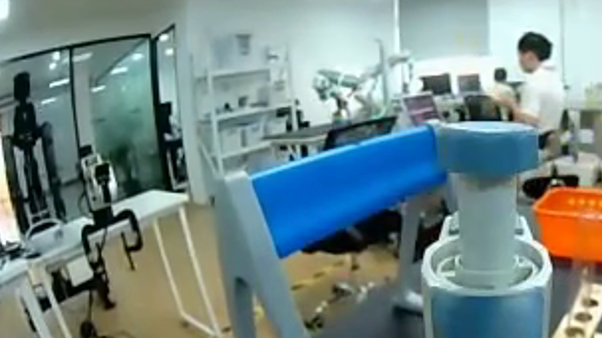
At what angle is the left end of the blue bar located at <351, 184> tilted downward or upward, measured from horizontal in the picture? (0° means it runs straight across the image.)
22° downward
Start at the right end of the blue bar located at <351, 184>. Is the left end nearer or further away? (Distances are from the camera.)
nearer
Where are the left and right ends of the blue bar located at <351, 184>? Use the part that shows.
<265, 220> and <439, 150>
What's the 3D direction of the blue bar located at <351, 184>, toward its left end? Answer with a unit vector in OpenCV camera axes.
[-0.74, 0.23, -0.63]
